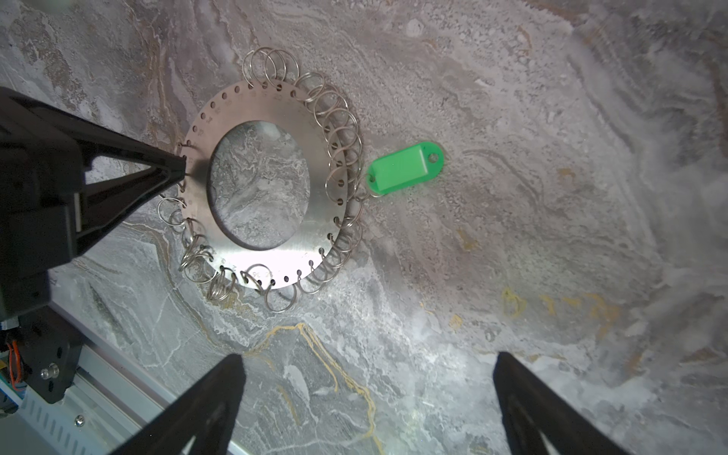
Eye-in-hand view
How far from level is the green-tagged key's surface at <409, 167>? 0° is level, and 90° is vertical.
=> 4°
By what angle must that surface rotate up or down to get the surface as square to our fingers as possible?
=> turn it down by 27°
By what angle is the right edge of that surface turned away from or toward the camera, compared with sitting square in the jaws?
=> toward the camera by 11°
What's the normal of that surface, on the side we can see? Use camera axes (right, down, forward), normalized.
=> [-0.19, 0.02, -0.98]
